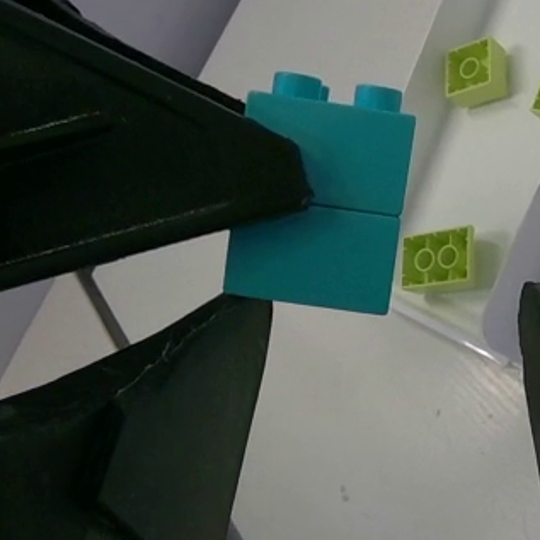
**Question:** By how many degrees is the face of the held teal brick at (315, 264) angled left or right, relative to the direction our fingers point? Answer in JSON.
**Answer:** {"direction": "right", "degrees": 5}

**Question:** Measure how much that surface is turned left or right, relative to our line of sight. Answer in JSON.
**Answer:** {"direction": "left", "degrees": 5}

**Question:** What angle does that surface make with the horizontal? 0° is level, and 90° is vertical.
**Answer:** 47°

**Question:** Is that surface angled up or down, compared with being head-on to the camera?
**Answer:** Down

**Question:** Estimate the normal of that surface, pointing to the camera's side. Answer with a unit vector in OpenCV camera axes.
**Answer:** x=-0.15, y=0.19, z=-0.97

